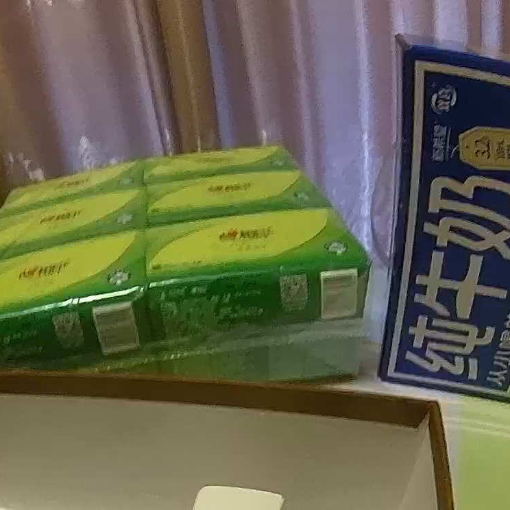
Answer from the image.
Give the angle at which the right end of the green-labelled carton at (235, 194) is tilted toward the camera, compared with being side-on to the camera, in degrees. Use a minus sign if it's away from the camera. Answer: -6
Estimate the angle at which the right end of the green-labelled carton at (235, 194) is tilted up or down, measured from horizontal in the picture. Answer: 6 degrees up
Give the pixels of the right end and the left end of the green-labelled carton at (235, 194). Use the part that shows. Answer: (326, 187) and (145, 206)
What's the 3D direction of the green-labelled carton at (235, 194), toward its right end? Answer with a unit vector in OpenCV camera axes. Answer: x=0.98, y=-0.12, z=0.13
